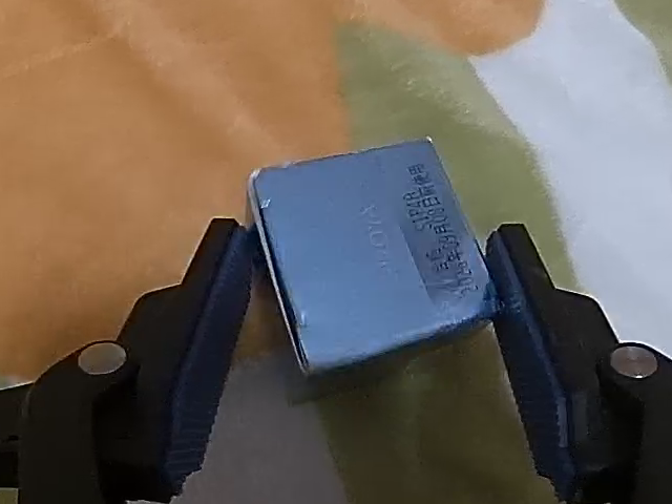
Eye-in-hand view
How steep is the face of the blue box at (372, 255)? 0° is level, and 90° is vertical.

8 degrees

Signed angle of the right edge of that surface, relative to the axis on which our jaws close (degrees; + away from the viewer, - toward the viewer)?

3

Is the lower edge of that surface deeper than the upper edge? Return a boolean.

false

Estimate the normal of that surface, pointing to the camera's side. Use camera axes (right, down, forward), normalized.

x=0.03, y=-0.33, z=-0.95

